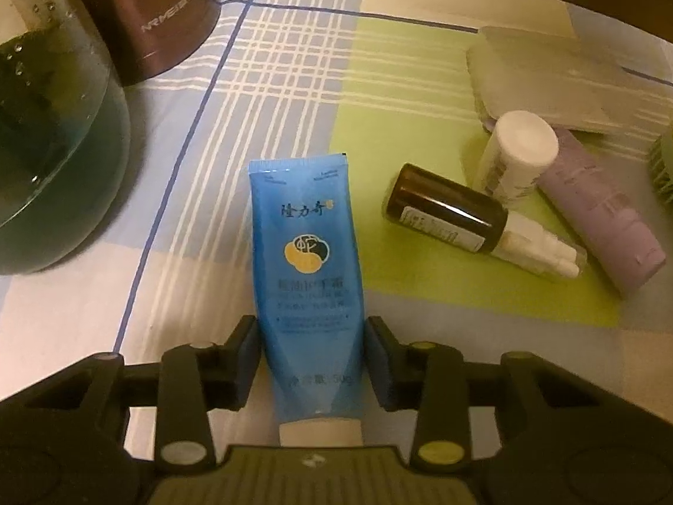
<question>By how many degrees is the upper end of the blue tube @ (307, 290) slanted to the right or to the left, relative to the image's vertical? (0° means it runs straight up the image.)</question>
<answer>left by 6 degrees</answer>
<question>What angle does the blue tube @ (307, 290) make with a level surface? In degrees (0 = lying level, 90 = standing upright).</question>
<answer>2 degrees</answer>
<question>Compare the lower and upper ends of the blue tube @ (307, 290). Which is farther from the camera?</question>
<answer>upper</answer>
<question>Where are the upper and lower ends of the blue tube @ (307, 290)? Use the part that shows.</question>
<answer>(292, 157) and (322, 422)</answer>
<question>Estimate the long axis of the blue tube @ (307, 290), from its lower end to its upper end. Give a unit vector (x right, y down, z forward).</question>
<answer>(-0.13, -0.91, 0.39)</answer>
